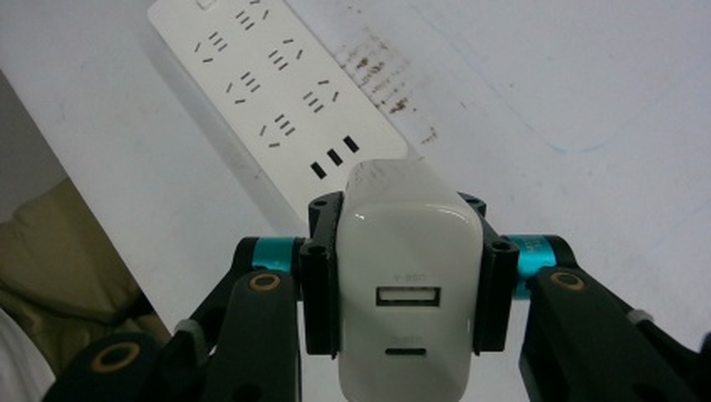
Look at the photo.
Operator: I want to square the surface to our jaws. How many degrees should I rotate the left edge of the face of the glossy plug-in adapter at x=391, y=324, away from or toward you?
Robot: turn it toward me by 1 degree
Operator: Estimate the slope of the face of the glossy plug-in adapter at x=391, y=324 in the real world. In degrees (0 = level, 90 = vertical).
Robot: 25 degrees
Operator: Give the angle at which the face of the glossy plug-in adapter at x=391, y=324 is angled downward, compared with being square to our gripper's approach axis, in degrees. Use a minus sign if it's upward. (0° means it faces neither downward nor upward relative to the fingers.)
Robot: -1
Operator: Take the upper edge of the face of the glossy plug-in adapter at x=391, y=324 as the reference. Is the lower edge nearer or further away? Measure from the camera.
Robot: further away
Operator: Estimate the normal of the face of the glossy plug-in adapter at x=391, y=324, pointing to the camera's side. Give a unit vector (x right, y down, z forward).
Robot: x=-0.01, y=0.28, z=-0.96
